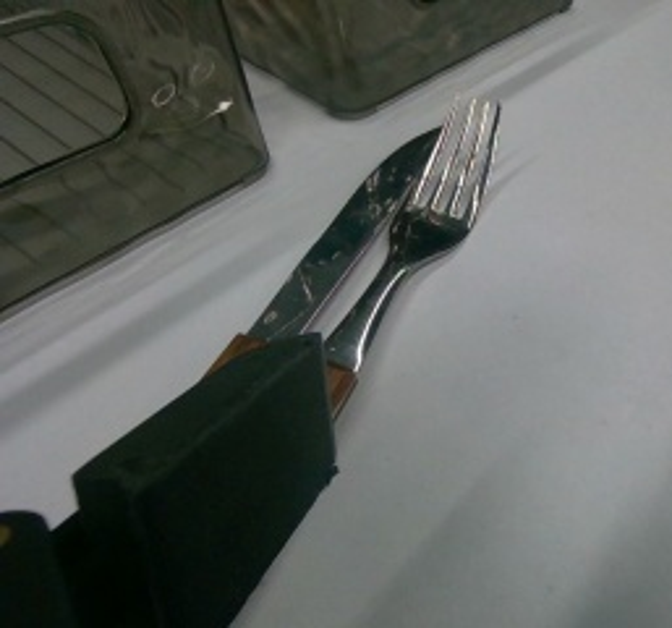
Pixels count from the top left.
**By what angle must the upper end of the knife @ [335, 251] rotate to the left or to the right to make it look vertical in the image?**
turn it 38° left

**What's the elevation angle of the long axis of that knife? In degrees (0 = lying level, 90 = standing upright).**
2°

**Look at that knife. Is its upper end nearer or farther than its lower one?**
farther

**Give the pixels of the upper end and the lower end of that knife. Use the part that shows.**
[434, 126] and [229, 385]

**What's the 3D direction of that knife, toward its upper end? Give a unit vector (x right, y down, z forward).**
[0.48, -0.72, 0.50]

